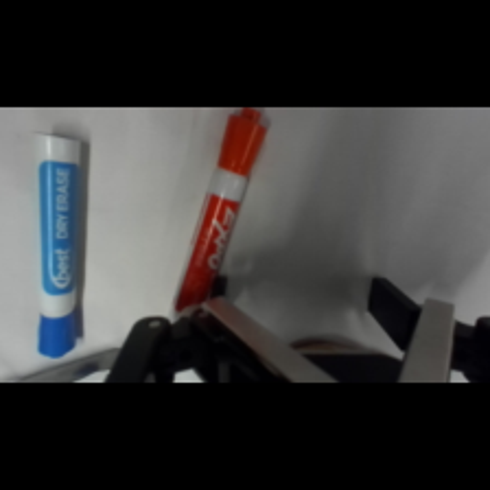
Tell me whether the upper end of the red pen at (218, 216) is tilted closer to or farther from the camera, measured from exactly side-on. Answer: closer
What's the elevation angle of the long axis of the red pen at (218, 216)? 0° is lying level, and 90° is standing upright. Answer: 2 deg
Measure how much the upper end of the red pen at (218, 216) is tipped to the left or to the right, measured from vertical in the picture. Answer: right by 18 deg
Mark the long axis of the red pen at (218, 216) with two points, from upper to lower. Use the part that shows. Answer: (252, 110) and (187, 316)
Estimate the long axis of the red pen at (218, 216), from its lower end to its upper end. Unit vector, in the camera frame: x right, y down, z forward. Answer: (0.32, -0.93, -0.19)
